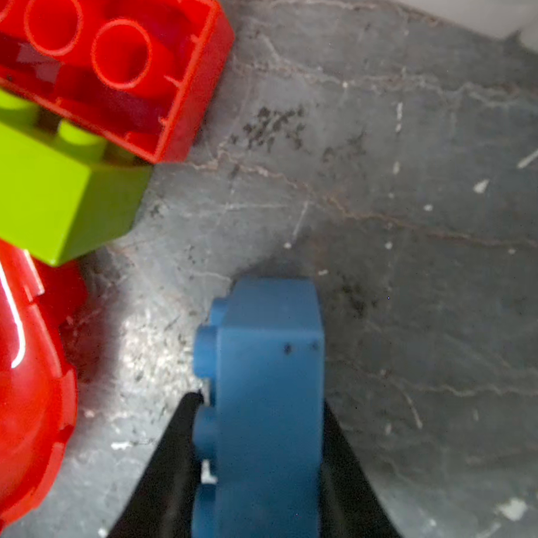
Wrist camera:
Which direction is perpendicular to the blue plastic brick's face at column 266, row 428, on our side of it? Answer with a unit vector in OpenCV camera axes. [-0.02, 0.24, -0.97]
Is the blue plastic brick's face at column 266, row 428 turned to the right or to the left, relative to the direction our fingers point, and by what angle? 4° left
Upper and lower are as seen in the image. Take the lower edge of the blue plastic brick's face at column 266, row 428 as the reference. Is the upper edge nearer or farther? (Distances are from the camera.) Nearer
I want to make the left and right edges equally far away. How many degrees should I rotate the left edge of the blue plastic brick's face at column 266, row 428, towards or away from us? Turn it 2° towards us
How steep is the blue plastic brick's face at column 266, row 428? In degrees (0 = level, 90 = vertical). 4°
